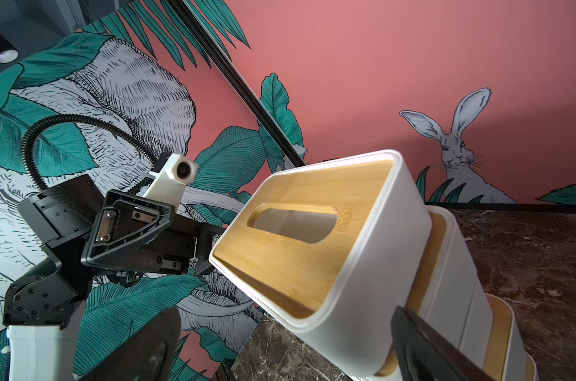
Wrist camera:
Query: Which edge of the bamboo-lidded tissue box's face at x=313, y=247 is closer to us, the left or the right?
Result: Right
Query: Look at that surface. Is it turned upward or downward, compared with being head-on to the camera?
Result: Up
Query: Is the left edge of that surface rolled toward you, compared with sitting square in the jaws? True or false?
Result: False
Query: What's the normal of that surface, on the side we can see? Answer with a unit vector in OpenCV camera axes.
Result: [-0.61, -0.67, -0.42]
